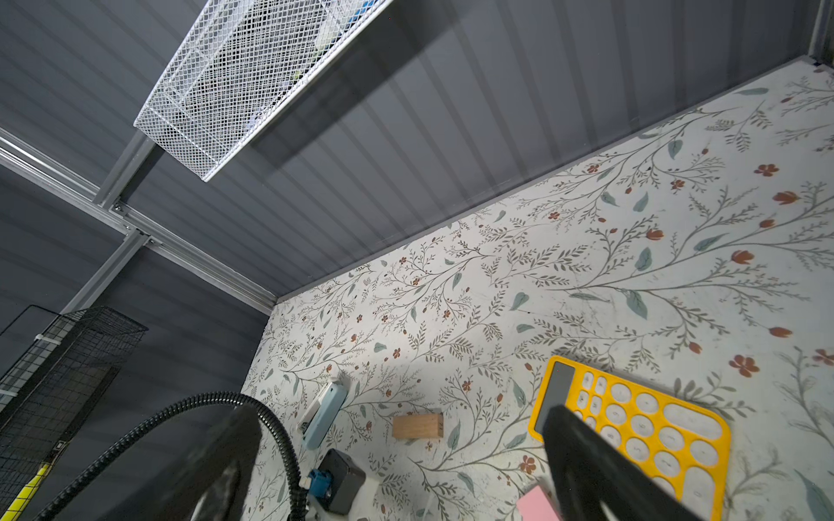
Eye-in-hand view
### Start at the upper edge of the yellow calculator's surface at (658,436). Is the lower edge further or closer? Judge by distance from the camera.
closer

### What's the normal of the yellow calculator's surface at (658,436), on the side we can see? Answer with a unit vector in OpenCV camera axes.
[-0.52, -0.54, -0.66]

